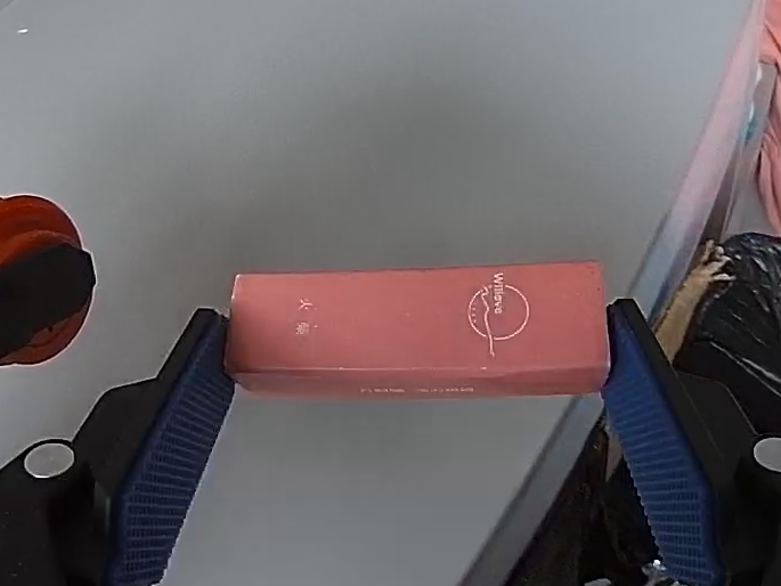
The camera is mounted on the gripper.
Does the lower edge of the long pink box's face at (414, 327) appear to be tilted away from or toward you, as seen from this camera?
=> toward
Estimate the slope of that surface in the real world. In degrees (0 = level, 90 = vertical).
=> 13°
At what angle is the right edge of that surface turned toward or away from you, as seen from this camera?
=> toward by 8°
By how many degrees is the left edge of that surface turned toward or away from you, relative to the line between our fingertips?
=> away by 8°
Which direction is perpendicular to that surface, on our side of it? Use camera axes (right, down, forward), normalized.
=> x=-0.16, y=-0.34, z=-0.93
